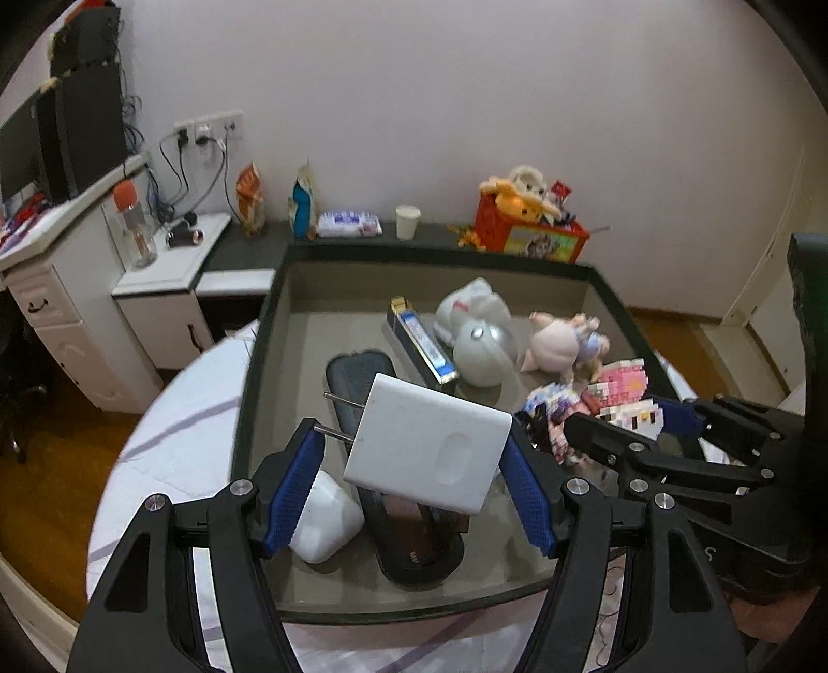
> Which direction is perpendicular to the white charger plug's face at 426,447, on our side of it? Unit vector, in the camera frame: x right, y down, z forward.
(0.07, -0.17, -0.98)
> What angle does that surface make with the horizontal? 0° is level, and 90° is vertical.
34 degrees
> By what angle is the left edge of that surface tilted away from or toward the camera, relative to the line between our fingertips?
toward the camera by 2 degrees
